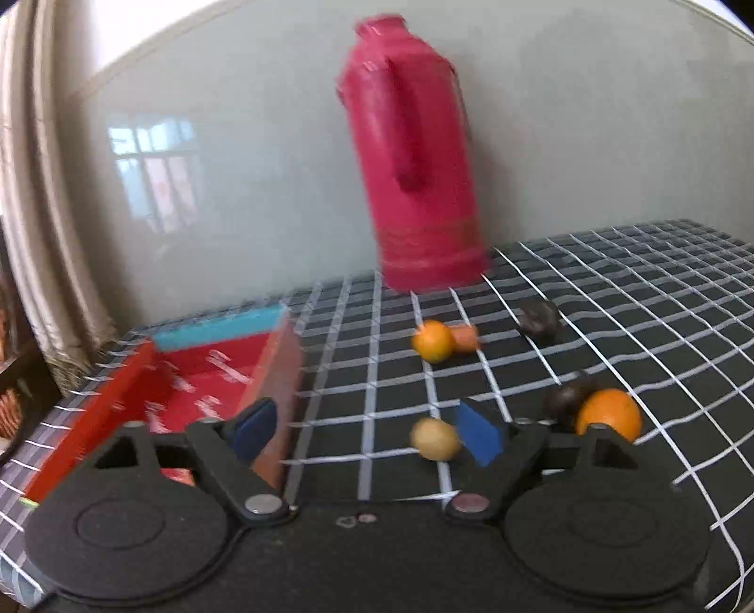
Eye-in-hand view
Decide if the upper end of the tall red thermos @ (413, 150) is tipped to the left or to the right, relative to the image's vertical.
left
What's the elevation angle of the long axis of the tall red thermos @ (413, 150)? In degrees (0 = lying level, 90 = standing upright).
88 deg
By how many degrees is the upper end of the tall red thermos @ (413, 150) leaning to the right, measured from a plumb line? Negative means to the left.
1
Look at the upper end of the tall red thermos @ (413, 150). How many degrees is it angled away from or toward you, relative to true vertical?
toward by 2 deg
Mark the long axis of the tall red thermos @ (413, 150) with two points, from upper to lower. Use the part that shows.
(380, 14) and (438, 291)
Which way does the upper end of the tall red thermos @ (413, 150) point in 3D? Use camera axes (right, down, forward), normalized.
[-0.21, -0.88, -0.42]
